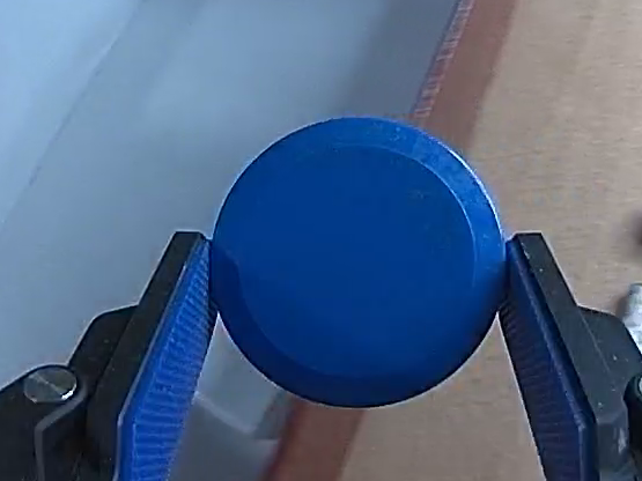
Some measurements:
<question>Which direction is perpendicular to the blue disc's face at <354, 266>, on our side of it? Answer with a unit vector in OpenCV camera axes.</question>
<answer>(-0.14, 0.06, -0.99)</answer>
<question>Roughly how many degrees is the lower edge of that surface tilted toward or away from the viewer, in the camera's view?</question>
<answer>away by 6°</answer>
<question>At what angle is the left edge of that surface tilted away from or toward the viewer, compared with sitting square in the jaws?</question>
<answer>away by 5°</answer>
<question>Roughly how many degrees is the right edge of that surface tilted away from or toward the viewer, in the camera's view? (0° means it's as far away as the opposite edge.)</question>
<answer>toward by 5°</answer>
